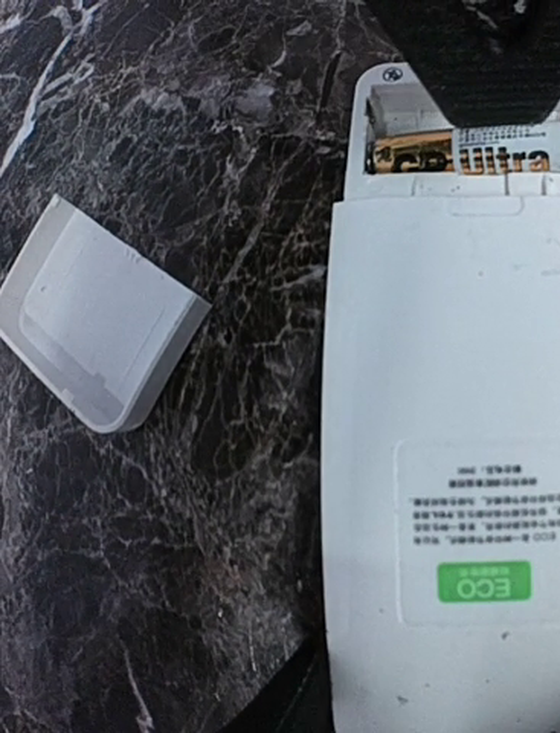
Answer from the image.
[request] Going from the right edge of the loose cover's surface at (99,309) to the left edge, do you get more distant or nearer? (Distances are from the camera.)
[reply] more distant
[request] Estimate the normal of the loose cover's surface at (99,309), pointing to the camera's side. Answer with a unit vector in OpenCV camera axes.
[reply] (-0.31, -0.14, -0.94)
